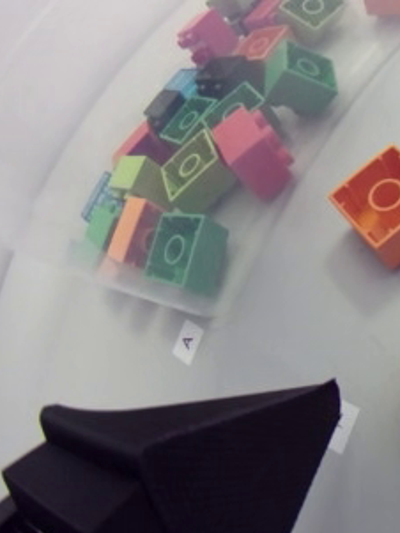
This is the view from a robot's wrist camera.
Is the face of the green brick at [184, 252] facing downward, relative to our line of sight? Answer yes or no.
Yes

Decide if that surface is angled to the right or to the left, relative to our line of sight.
Right

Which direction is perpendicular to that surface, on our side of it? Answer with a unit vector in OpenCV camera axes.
(0.59, 0.38, -0.71)

